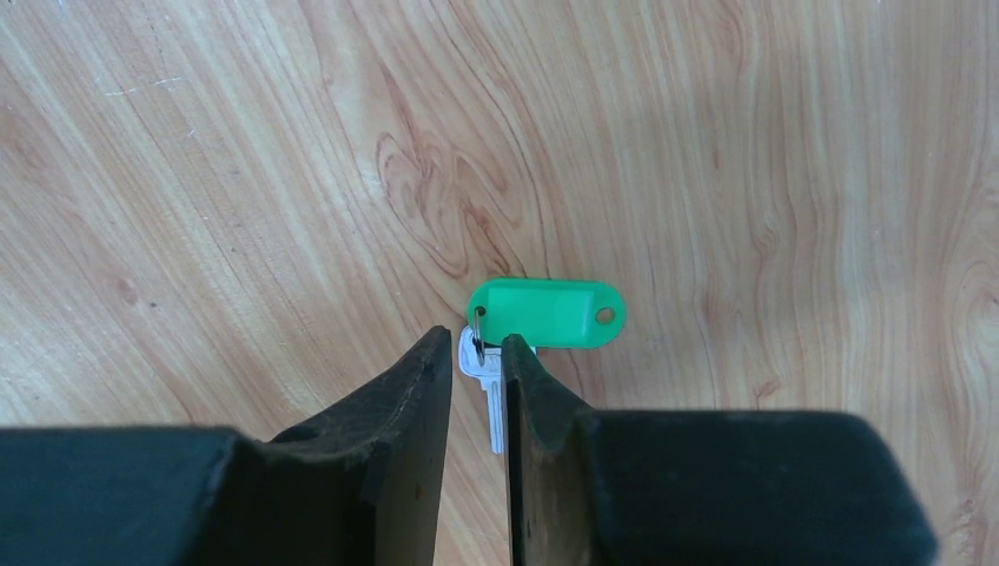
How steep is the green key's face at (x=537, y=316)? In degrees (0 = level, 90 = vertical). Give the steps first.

Normal (right, down, forward): (-0.02, 0.37, -0.93)
Up: (0.00, 0.40, -0.92)
Result: 2°

